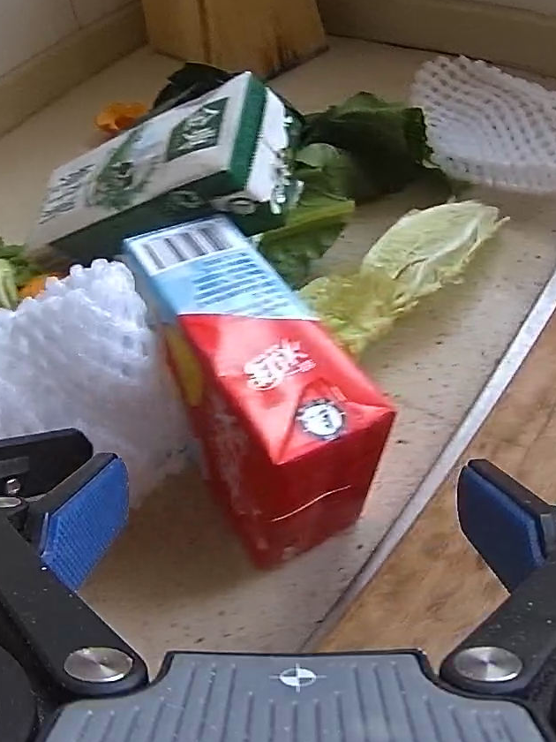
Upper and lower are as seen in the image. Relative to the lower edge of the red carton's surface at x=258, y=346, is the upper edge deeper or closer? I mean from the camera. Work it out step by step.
Normal (right, down, forward): x=0.03, y=-0.64, z=-0.77
Result: Deeper
